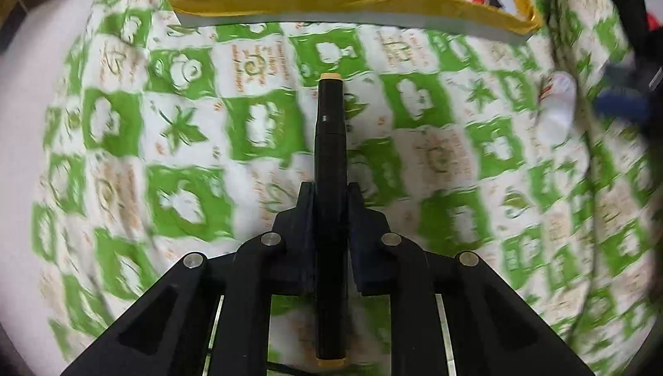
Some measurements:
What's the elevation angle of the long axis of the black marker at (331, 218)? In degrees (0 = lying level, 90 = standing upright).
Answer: 3 degrees
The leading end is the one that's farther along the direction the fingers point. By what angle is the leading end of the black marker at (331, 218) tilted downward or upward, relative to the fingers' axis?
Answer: upward by 51 degrees
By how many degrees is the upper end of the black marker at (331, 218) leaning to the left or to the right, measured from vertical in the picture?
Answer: 0 degrees
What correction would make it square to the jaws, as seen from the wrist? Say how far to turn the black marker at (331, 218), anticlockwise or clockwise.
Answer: 0 degrees
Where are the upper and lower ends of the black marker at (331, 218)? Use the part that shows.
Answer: (330, 73) and (331, 360)
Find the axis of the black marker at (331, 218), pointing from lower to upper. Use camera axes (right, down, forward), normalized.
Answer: [-0.01, -0.99, 0.16]
